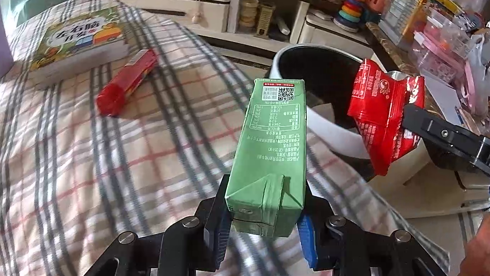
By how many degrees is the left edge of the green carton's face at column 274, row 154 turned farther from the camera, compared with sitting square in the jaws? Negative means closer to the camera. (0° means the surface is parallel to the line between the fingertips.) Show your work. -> Normal (right, down, forward): (-0.10, -0.64, -0.76)
Line between the fingertips: (1.00, 0.01, -0.07)
Result: 3
